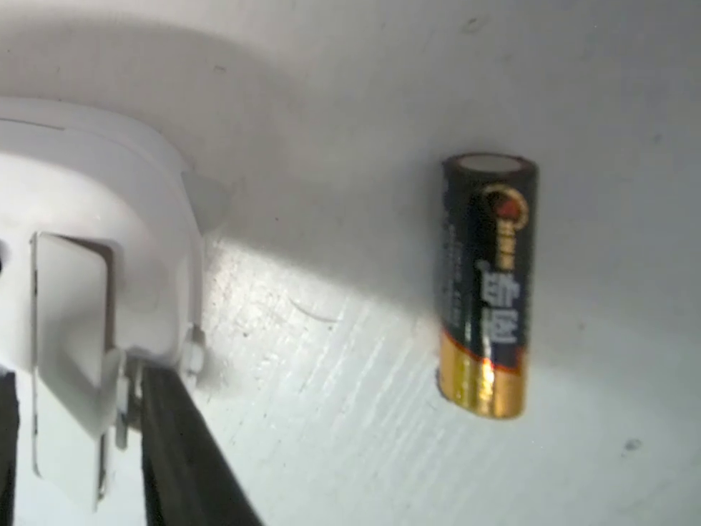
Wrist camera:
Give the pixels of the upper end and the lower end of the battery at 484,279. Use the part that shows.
483,152 and 485,417
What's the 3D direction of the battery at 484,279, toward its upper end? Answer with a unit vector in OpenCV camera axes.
[0.02, -0.91, -0.40]
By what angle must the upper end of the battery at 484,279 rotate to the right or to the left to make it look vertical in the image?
0 deg
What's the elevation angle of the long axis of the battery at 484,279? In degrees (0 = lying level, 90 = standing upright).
4 deg
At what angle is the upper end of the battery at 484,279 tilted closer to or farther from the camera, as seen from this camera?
closer by 25 deg
